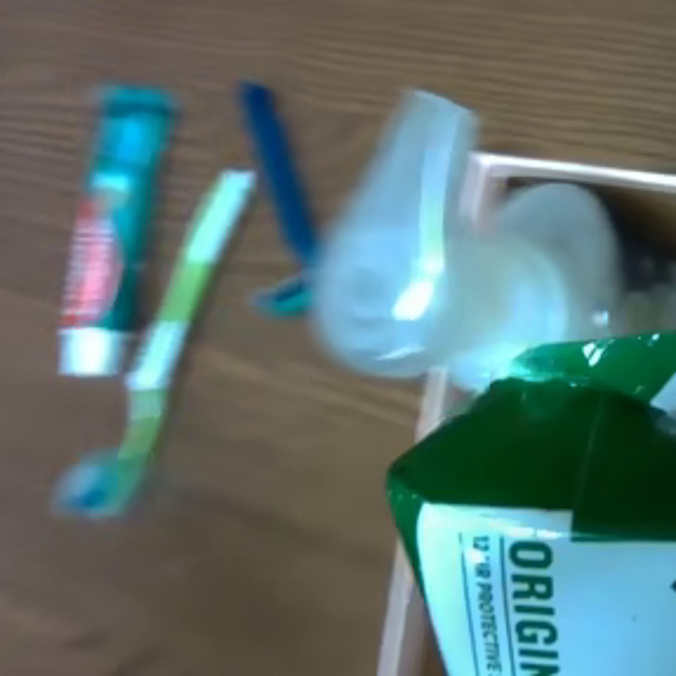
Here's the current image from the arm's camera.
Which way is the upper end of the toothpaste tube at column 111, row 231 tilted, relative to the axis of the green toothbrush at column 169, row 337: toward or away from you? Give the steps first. Ends: upper column 137, row 82; lower column 85, row 376
Axis, lower to upper (right, down, forward): x=0.17, y=-0.98, z=0.06
Other ends: upper column 232, row 164; lower column 102, row 519
Other axis, lower to upper: x=0.34, y=-0.92, z=-0.21
Result: away
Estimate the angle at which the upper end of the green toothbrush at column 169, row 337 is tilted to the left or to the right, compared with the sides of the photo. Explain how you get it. Ends: upper column 232, row 164; lower column 102, row 519
Result: 20 degrees right
